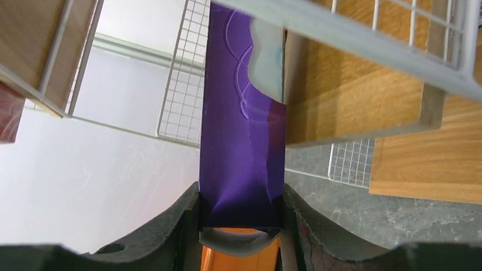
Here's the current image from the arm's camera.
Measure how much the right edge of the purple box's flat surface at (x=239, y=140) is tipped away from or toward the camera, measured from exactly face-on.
1 degree away

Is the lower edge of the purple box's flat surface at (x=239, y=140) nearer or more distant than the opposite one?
Nearer

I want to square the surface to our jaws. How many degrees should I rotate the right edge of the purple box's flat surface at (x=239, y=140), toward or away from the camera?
Turn it 2 degrees toward the camera

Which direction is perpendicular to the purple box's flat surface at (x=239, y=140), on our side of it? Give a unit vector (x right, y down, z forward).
x=0.02, y=-0.19, z=-0.98

